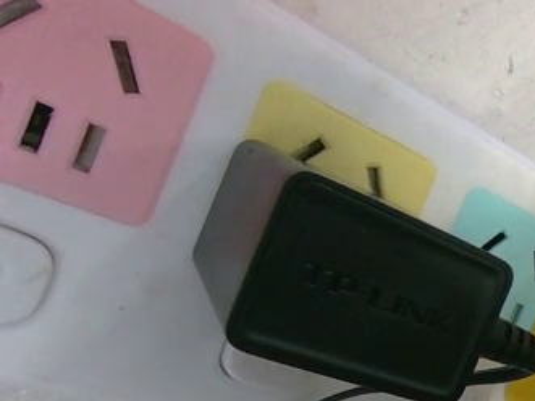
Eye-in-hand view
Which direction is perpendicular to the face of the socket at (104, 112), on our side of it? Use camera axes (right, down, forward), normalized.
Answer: [0.18, 0.10, -0.98]
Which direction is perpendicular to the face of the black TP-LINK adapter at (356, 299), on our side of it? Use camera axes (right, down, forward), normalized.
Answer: [0.14, 0.10, -0.99]
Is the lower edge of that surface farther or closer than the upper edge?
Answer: Farther
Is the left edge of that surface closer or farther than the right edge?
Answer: Closer
